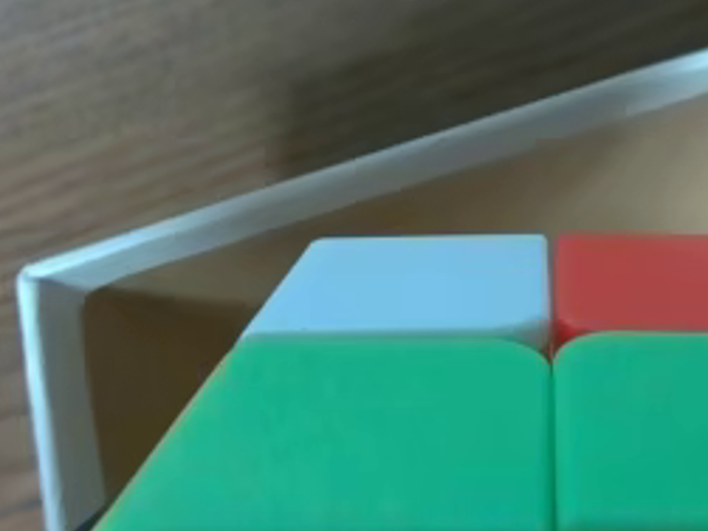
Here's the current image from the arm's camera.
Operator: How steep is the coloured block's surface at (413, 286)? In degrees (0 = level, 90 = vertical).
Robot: 57 degrees.
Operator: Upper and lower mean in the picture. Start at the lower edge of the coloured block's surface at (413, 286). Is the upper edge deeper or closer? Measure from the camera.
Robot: Deeper.
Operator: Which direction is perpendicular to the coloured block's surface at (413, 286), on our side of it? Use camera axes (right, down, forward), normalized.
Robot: (-0.07, -0.91, -0.42)
